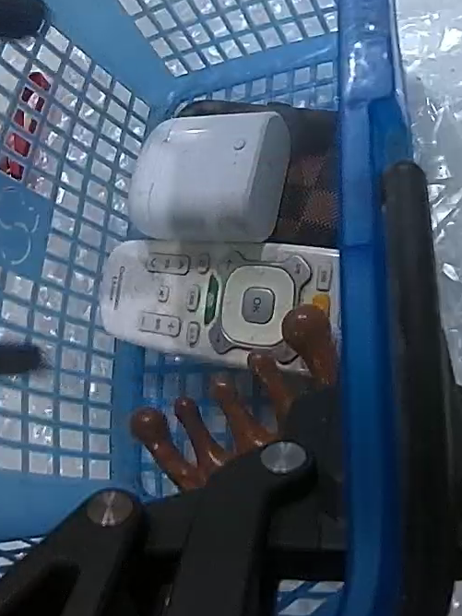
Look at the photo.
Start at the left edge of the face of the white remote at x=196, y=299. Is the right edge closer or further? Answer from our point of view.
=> Closer.
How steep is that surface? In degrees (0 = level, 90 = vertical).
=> 7°.
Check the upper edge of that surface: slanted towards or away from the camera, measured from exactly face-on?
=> Away.
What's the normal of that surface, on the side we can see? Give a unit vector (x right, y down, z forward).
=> [-0.45, -0.16, -0.88]
